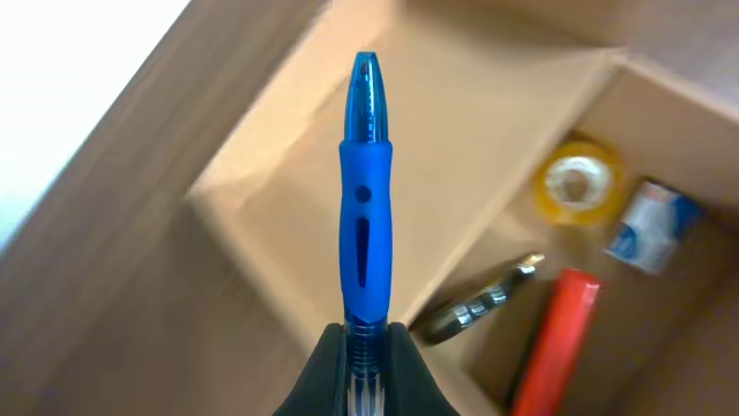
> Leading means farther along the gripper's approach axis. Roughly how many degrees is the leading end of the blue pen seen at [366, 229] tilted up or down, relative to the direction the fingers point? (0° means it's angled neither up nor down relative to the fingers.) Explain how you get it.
Ends: upper [367, 52]; lower [365, 414]
Axis, lower to upper (right, down, forward): [0.00, -0.99, -0.14]
Fingers: [0.01, -0.44, 0.90]
Result: 72° up.
